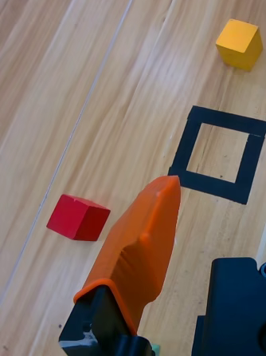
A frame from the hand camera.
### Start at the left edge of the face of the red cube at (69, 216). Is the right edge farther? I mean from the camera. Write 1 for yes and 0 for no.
0

